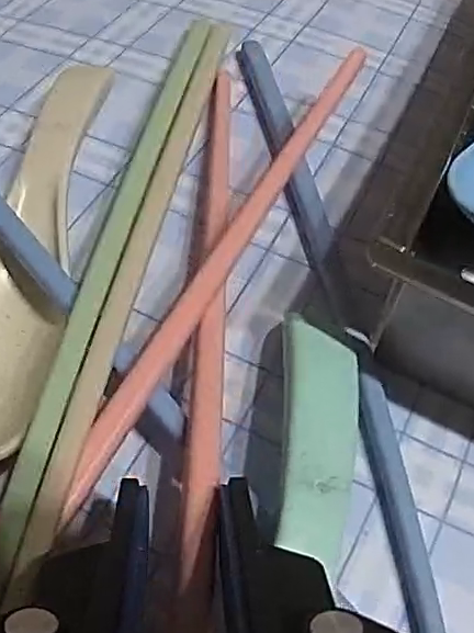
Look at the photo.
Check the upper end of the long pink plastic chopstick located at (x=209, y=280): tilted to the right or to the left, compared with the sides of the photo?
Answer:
right
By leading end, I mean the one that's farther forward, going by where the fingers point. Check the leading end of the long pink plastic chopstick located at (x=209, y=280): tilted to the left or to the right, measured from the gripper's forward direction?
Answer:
right
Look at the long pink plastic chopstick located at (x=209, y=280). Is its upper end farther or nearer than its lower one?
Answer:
farther
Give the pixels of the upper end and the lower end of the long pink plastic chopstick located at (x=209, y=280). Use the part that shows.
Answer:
(x=361, y=49) and (x=55, y=512)
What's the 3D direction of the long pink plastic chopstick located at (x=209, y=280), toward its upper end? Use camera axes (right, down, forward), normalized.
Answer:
(0.41, -0.69, 0.59)
